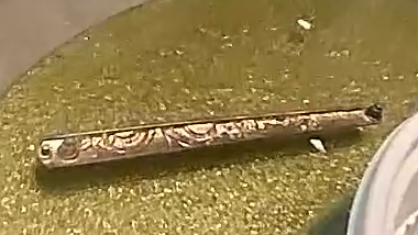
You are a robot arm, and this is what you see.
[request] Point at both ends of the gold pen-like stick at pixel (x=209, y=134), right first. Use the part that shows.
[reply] (x=382, y=116) and (x=36, y=154)
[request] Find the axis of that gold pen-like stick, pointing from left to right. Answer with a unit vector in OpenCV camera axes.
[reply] [0.93, -0.09, 0.36]
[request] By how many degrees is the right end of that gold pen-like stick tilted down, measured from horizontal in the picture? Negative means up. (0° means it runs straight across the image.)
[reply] -6
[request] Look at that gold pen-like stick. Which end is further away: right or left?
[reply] Right
